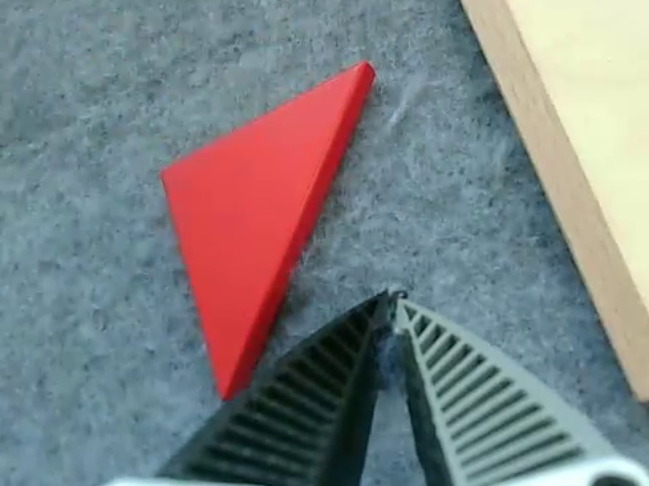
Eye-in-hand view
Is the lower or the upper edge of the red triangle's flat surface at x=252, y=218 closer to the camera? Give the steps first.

Normal (right, down, forward): (-0.42, -0.16, -0.89)
Result: lower

